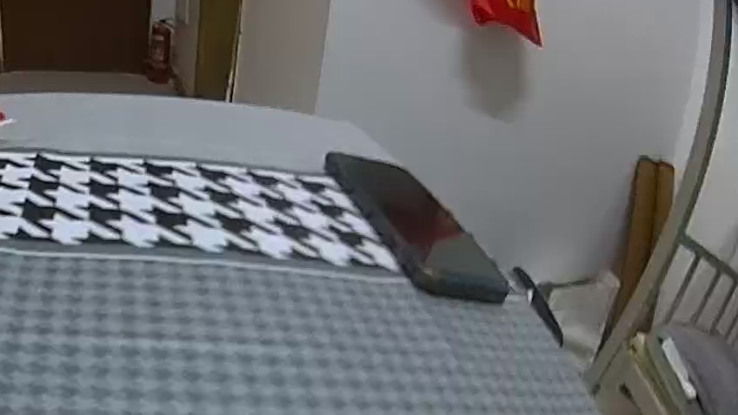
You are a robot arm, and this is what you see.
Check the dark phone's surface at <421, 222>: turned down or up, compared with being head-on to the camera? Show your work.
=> Normal (right, down, forward): (0.30, -0.88, -0.38)
Result: up
